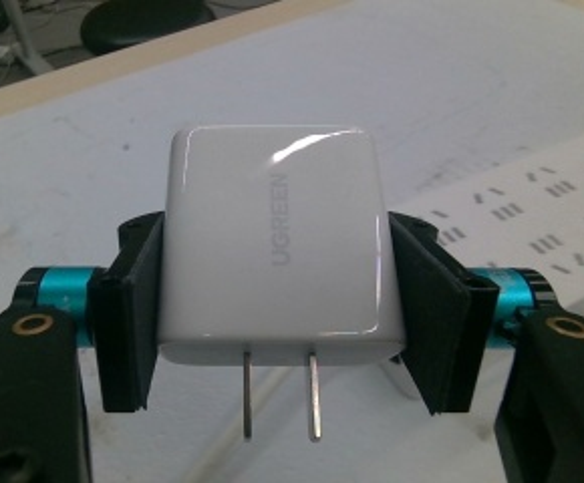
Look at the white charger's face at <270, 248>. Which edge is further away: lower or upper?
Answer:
upper
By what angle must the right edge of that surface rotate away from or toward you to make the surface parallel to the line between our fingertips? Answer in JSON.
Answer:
{"turn": "away", "degrees": 2}
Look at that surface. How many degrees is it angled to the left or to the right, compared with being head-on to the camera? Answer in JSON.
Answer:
{"direction": "right", "degrees": 3}
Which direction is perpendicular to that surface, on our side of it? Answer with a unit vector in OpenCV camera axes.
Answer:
(0.09, -0.43, -0.90)
